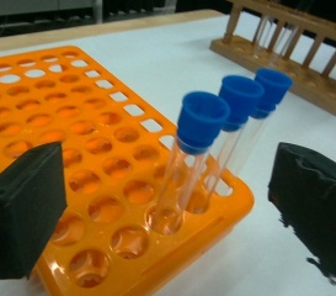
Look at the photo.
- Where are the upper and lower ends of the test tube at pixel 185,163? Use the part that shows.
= 210,93 and 160,233
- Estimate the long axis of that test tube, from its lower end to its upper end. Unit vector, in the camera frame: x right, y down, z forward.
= [0.19, -0.70, -0.69]
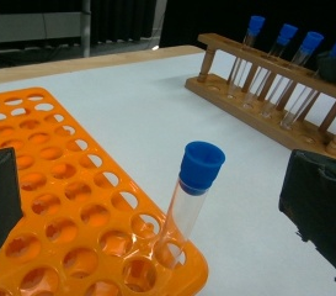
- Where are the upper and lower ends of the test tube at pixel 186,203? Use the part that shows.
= 209,143 and 162,265
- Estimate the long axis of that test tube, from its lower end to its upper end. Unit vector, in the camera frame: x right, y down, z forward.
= [0.22, -0.79, -0.57]
